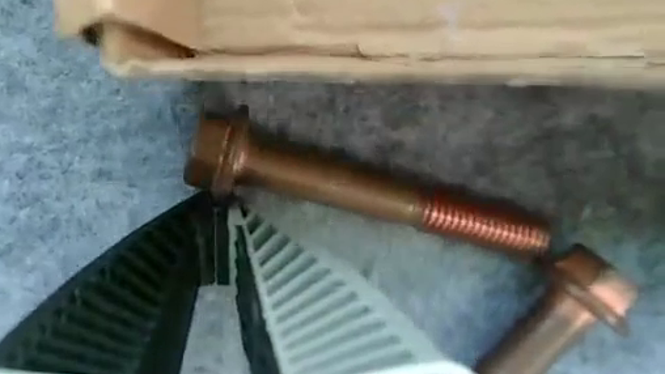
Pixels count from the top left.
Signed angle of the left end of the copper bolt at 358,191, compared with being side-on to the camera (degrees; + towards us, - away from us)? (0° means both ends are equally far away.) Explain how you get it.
Ends: left 192,145; right 548,243
Axis, right to left (right, down, forward): x=-0.95, y=-0.26, z=-0.16
Result: 13
